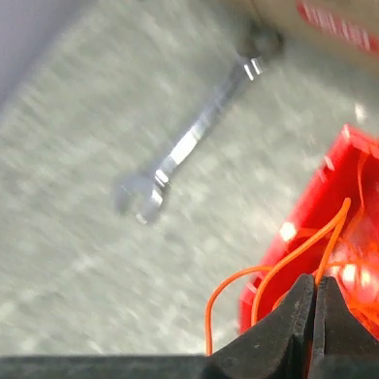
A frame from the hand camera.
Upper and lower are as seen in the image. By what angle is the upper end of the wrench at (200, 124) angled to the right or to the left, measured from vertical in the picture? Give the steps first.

Ends: upper (274, 32); lower (127, 216)
Result: 39 degrees right

